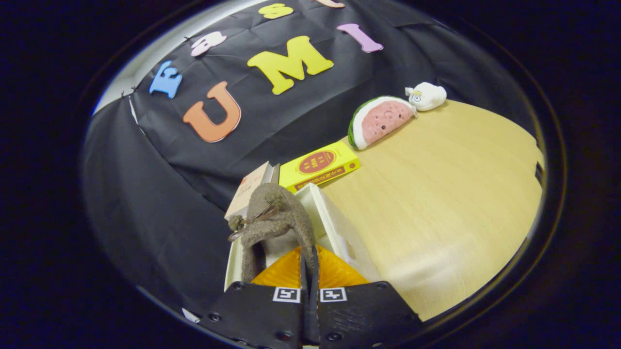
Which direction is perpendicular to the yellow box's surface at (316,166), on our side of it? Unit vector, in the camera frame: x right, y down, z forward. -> x=-0.39, y=-0.71, z=-0.58
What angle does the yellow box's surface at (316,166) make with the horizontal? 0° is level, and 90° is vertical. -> 11 deg
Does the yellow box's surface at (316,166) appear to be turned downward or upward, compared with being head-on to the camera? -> up
